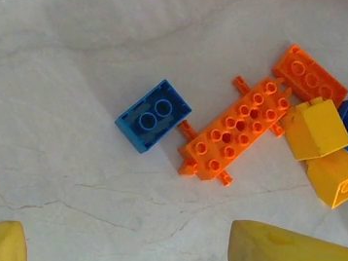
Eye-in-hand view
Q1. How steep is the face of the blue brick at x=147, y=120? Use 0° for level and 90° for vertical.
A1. 5 degrees

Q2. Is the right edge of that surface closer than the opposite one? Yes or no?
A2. no

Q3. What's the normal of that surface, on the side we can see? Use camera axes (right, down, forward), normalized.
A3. (0.25, -0.20, -0.95)

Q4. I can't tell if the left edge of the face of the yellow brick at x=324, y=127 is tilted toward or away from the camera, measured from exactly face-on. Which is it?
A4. toward

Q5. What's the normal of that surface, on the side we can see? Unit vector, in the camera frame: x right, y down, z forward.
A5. (0.32, -0.18, -0.93)

